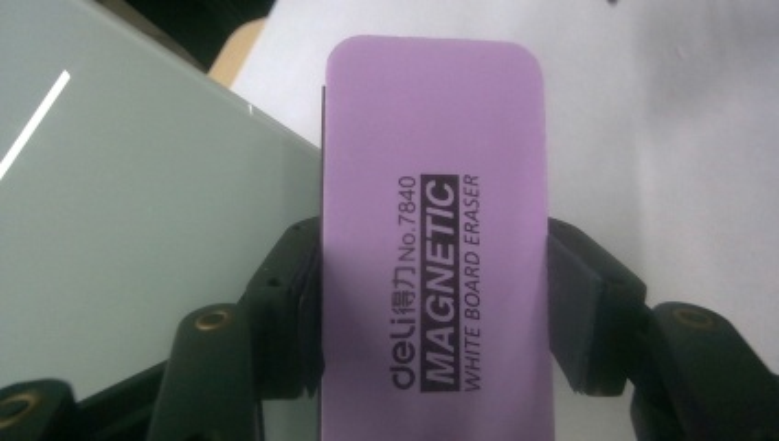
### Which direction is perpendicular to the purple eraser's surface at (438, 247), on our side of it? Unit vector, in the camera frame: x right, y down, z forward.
x=0.06, y=-0.15, z=-0.99

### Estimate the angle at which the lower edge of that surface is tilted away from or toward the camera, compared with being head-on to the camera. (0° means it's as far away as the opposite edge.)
toward the camera by 5 degrees

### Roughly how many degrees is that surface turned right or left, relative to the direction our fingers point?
right by 4 degrees

